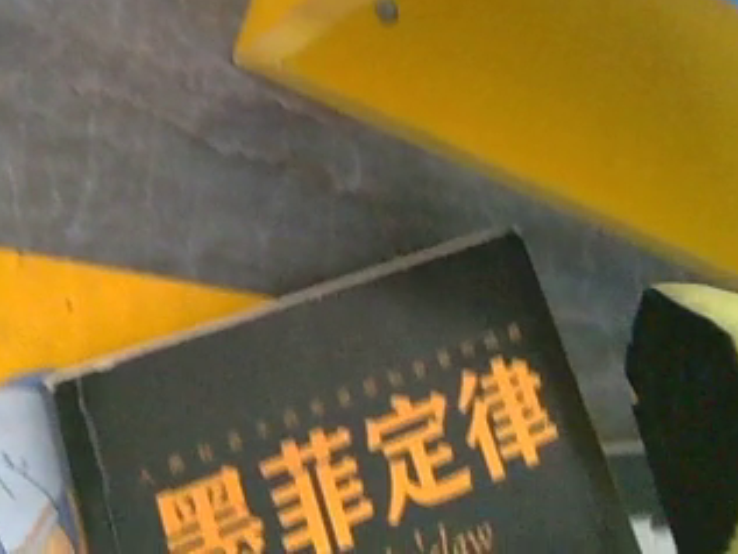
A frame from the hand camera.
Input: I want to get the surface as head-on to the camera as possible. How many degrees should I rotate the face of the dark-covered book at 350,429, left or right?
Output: turn it 27° left
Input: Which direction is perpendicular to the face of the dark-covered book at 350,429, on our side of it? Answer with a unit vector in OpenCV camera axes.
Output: [0.47, -0.07, -0.88]
